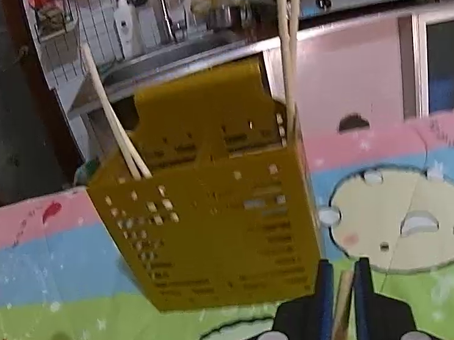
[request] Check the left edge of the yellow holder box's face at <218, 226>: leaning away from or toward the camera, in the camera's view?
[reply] Away.
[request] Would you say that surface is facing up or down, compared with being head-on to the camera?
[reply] Down.
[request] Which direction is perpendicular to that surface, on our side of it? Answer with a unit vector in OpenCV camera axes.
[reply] (-0.16, 0.50, -0.85)
